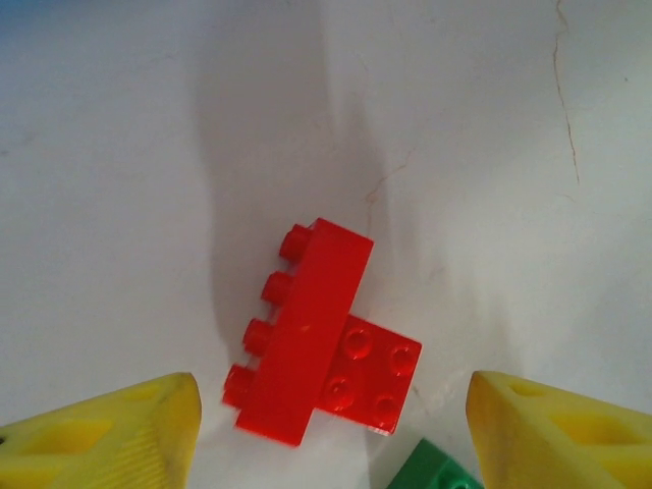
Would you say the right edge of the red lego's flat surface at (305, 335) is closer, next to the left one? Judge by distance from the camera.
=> No.
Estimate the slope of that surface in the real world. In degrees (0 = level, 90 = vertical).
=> 1 degree.
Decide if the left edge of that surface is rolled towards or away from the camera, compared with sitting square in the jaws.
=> Towards.
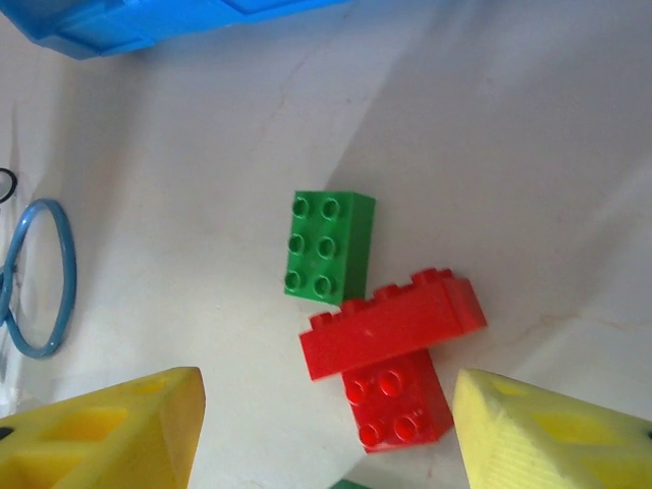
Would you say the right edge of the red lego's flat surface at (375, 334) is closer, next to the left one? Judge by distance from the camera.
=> Yes.
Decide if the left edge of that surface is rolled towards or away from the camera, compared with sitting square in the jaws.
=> Away.
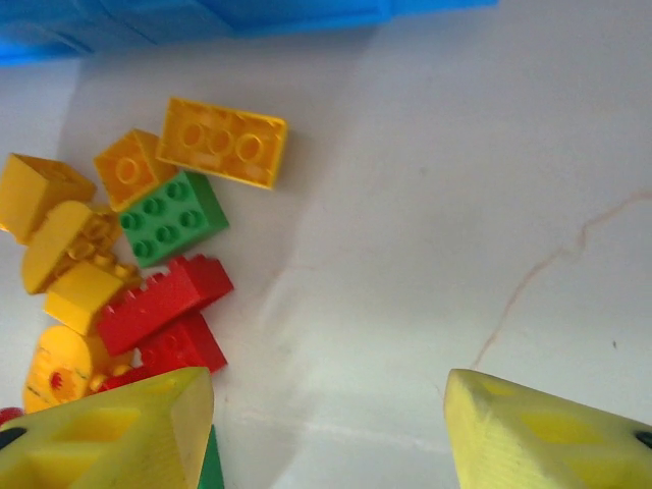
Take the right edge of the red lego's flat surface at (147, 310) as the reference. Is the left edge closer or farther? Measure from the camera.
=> Farther.
